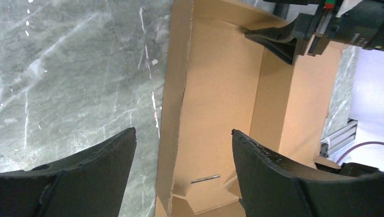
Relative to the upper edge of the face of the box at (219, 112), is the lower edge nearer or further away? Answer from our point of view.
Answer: Further away.
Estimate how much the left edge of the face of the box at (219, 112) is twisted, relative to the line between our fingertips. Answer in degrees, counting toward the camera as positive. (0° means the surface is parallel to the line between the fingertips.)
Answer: 31
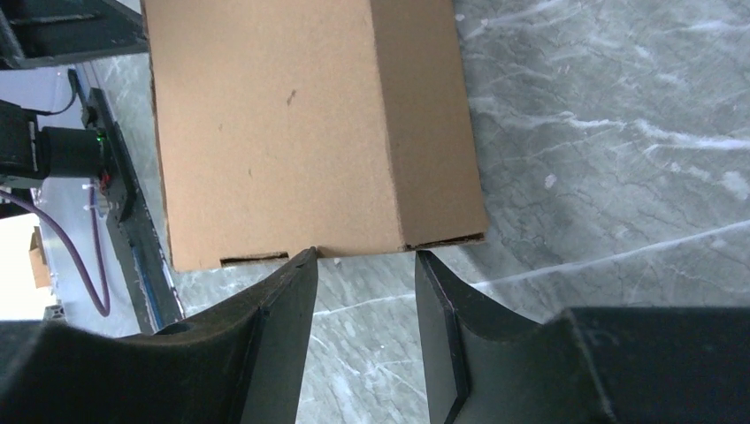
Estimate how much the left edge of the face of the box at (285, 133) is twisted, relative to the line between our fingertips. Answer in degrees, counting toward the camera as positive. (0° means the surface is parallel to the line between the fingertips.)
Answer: -38
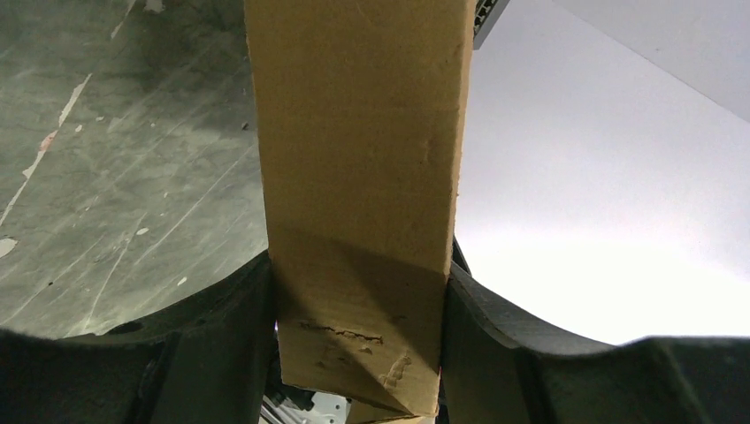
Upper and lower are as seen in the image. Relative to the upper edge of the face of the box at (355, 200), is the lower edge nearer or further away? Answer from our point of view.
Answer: Further away.
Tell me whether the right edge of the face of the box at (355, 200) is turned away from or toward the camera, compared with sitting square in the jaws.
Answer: Toward.
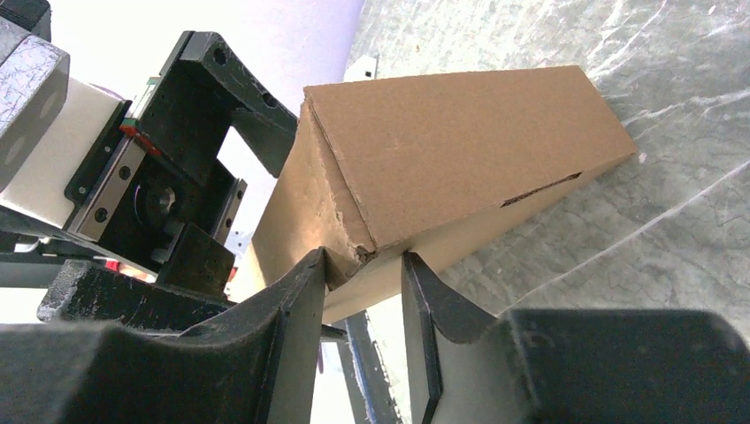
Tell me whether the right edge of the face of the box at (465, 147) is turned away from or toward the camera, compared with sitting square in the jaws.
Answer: Away.
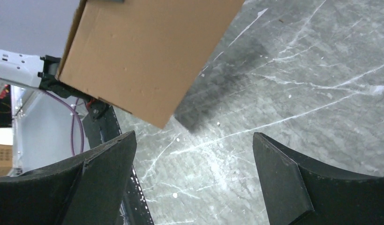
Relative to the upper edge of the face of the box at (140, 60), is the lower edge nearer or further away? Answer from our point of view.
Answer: Further away.
